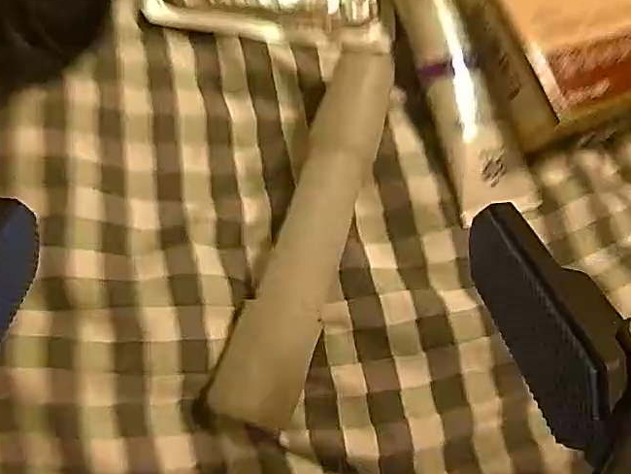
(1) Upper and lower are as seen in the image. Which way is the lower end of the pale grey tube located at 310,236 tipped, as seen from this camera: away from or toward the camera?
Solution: toward
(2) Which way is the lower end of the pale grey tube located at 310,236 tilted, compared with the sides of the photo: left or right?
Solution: left
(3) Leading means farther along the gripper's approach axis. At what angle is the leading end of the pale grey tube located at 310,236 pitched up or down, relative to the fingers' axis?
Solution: 36 degrees up
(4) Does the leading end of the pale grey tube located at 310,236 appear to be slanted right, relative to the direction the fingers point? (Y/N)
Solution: Y
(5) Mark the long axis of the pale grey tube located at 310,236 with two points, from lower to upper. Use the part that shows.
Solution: 242,424 and 369,44
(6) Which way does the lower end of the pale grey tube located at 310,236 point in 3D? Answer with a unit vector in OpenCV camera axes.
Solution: [-0.28, 0.89, -0.36]
